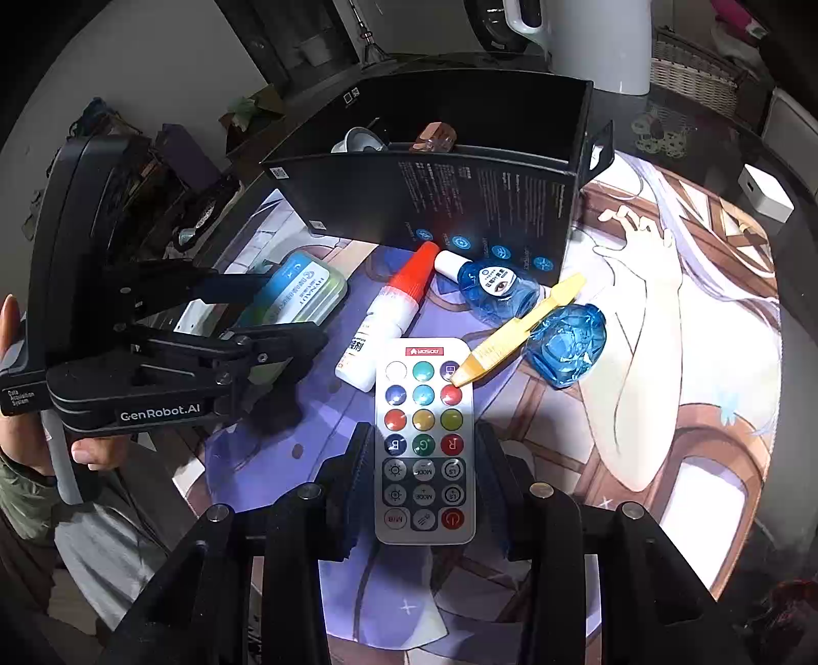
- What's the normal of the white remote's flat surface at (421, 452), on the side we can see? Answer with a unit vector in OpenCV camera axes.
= (-0.09, -0.38, -0.92)
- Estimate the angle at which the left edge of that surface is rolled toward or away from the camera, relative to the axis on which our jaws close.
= away by 3 deg
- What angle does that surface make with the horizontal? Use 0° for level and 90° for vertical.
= 12 deg
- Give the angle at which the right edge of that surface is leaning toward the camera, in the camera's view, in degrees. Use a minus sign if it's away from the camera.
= 3
